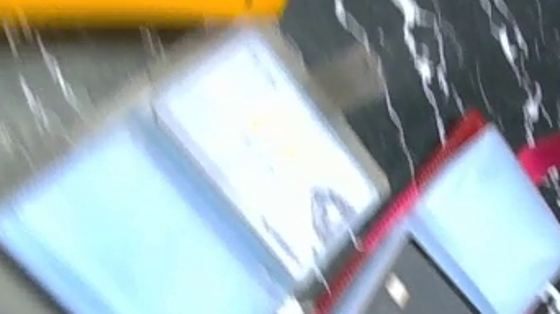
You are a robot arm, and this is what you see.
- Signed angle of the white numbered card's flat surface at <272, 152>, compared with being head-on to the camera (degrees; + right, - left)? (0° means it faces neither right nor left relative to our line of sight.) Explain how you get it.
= Normal (right, down, forward): [0.47, -0.15, -0.87]
Result: 28
